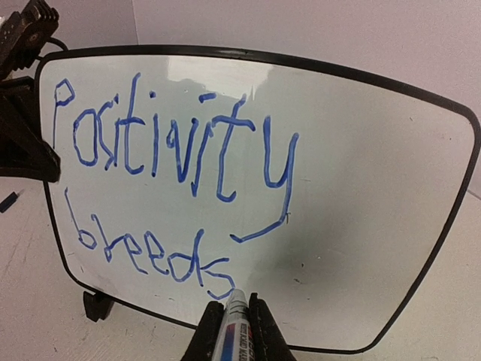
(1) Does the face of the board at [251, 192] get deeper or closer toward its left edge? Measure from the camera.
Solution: Deeper.
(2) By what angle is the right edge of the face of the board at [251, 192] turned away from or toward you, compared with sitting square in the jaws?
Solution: Toward me by 12 deg.
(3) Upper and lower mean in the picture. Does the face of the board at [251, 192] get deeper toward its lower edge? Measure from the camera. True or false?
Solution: True.
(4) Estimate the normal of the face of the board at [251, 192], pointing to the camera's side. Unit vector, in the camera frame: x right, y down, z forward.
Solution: x=-0.18, y=0.36, z=-0.92
